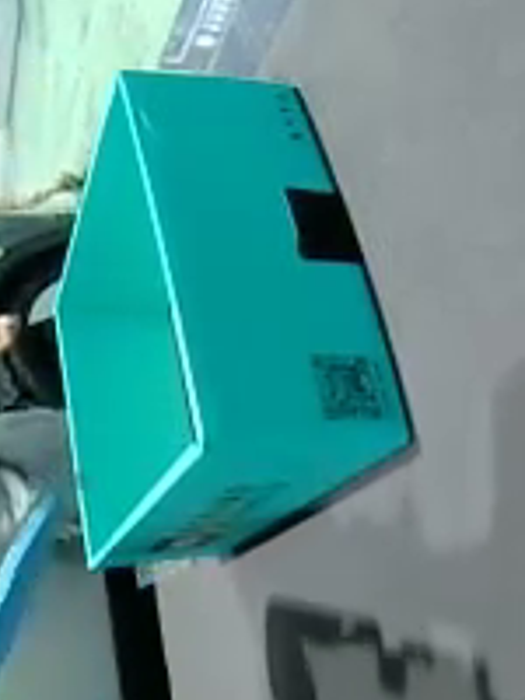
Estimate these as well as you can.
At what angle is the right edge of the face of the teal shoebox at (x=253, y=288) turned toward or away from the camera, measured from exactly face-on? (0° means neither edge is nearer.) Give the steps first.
Normal (right, down, forward): x=0.39, y=-0.45, z=-0.81
Result: 26° away
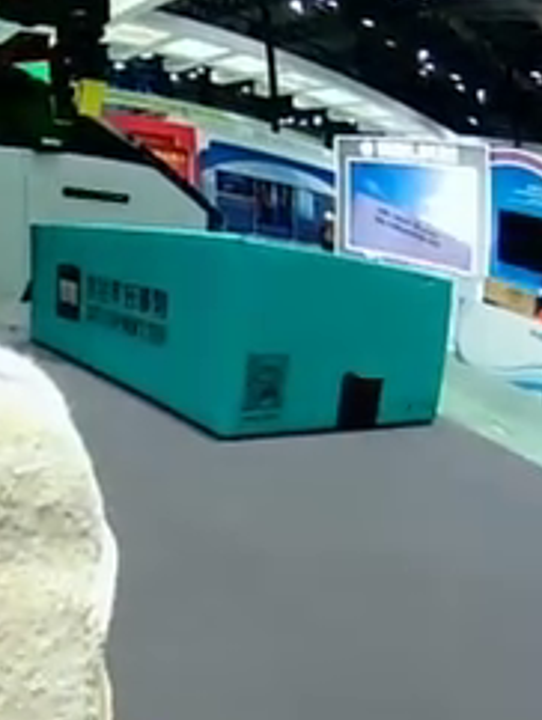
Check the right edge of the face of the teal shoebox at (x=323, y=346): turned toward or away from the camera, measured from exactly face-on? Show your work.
Normal (right, down, forward): x=0.67, y=0.20, z=-0.71
Result: away
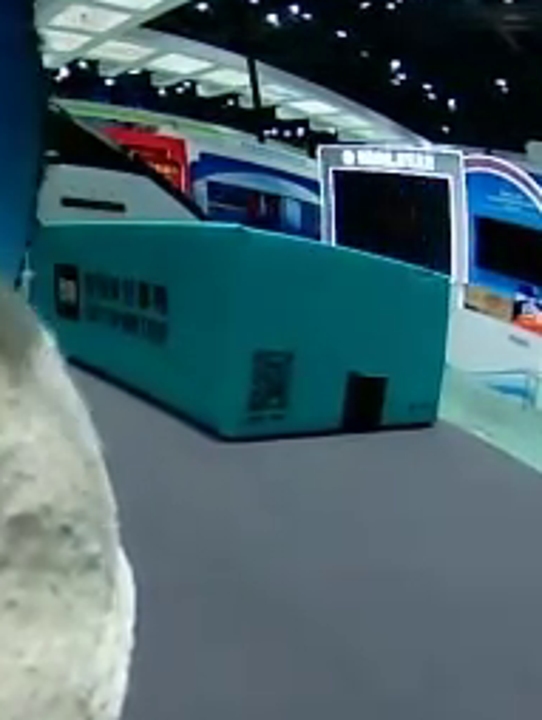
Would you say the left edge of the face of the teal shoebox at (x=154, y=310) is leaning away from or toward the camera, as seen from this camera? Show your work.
Normal (right, down, forward): x=-0.71, y=0.00, z=-0.70
Result: away
